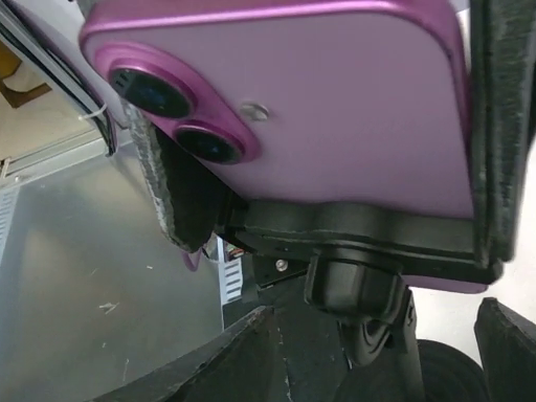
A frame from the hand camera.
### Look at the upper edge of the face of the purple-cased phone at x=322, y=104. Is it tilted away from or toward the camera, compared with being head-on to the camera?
Toward.

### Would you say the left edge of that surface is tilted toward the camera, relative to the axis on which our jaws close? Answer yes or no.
No.

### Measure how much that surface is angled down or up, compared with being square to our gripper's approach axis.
Down by 20°.

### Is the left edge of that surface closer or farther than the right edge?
Farther.

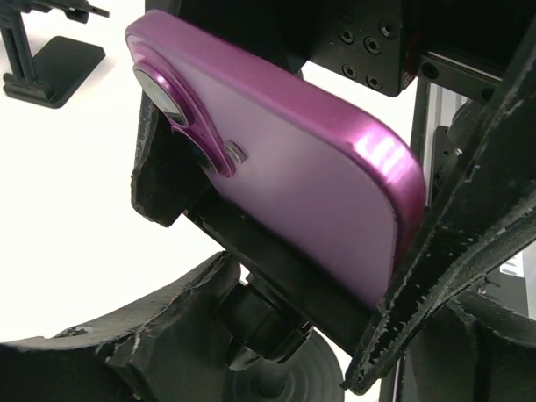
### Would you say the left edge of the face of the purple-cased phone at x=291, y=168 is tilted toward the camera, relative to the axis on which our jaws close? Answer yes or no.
No.

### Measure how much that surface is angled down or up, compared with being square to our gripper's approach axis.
Down by 9°.

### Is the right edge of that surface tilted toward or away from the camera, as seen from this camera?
Toward.

